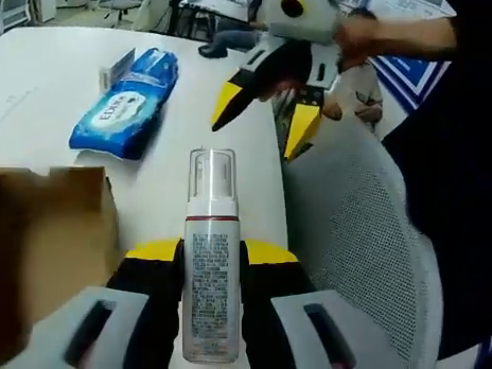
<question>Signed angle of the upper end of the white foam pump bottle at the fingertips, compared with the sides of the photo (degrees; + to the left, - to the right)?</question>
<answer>-2</answer>
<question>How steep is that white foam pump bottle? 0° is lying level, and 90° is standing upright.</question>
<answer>13 degrees</answer>
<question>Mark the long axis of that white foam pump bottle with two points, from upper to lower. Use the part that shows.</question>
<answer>column 214, row 148 and column 206, row 363</answer>
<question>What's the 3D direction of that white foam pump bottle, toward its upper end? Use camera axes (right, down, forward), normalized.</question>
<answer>(-0.03, -0.93, 0.36)</answer>
